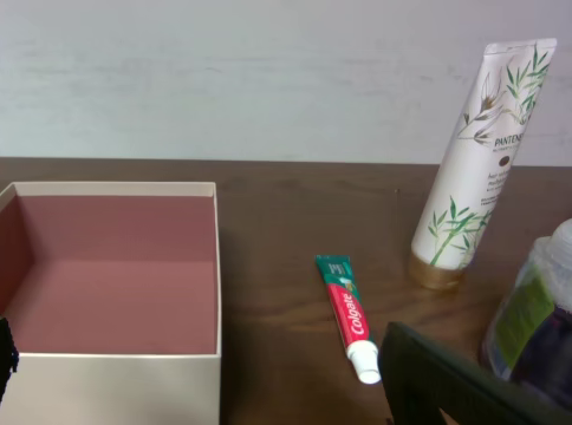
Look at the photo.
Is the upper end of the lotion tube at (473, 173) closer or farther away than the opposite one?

closer

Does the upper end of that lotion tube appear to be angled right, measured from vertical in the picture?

yep

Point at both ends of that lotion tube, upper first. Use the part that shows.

(527, 37) and (428, 288)

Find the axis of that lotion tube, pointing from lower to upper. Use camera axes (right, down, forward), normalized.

(0.11, -0.86, -0.49)

